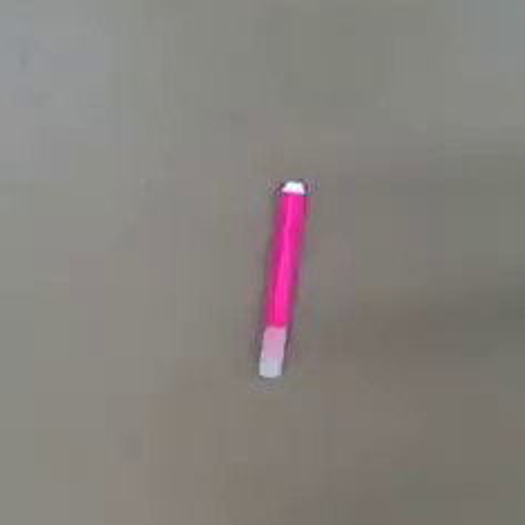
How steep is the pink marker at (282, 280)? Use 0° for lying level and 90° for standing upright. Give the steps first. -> Ends: lower (269, 378); upper (296, 181)
Axis, upper to lower (right, down, forward): [-0.13, 0.99, 0.10]
Up: [0.06, 0.16, -0.99]
Result: 3°
